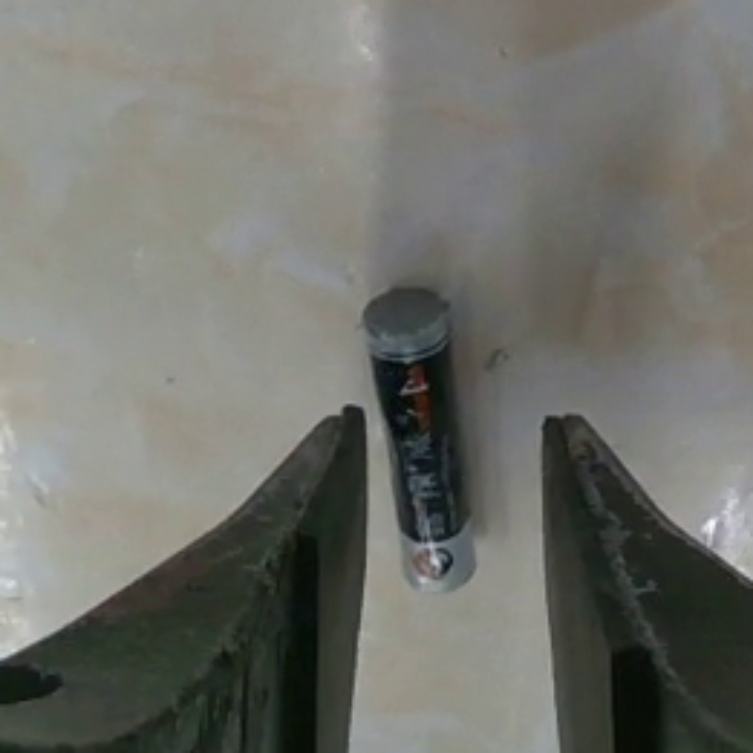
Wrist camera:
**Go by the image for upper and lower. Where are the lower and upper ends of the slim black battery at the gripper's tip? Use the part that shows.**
column 444, row 591 and column 401, row 288

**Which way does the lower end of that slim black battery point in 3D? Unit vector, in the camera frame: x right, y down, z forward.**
x=0.13, y=0.82, z=0.55

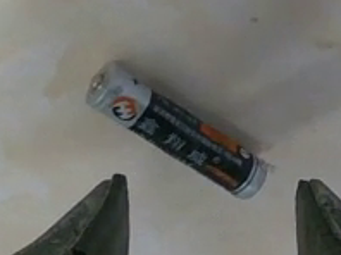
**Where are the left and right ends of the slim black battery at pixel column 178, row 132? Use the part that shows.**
column 92, row 78 and column 263, row 184

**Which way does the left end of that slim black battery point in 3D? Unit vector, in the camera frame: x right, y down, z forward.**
x=-0.78, y=-0.49, z=-0.39

